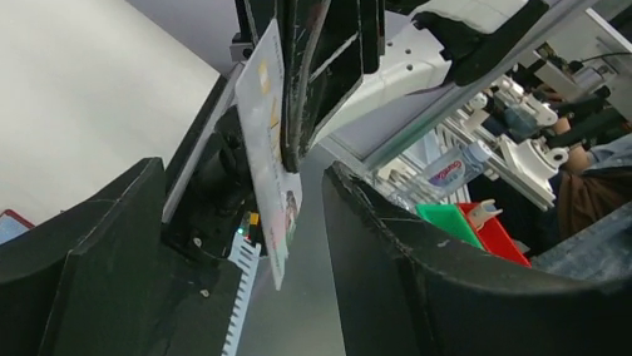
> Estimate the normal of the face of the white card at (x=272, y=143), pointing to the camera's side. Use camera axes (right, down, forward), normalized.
(0.98, 0.02, -0.18)
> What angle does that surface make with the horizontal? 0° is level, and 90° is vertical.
44°
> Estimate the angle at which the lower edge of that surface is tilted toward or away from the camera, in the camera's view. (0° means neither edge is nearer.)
0°
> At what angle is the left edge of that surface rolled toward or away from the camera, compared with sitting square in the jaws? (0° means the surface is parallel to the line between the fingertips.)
toward by 72°
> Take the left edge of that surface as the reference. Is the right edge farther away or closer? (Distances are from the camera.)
farther away
